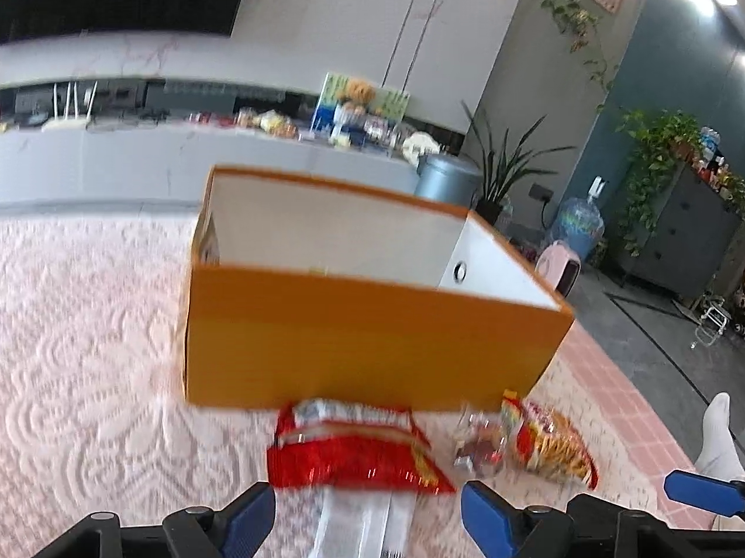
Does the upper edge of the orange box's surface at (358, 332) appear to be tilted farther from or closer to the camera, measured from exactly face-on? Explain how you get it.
Normal (right, down, forward): (0.26, 0.50, -0.83)
Result: closer
